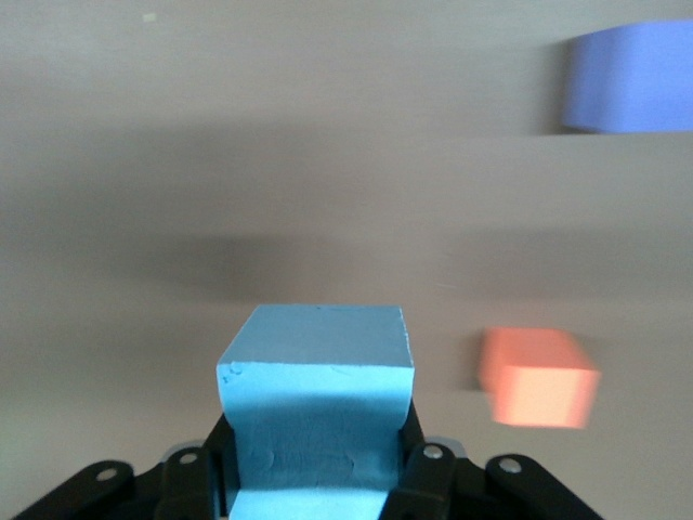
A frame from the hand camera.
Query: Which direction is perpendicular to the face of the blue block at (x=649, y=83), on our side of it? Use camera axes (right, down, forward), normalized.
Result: (-0.04, 0.37, -0.93)
